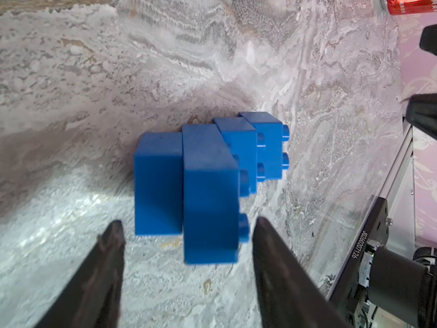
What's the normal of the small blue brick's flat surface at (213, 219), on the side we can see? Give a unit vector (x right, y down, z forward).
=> (0.16, 0.31, -0.94)
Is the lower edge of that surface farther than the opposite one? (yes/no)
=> Yes.
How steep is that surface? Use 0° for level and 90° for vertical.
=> 38 degrees.
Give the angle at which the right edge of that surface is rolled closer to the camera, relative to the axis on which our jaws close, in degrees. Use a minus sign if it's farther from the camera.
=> -4
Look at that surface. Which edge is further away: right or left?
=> The right edge.
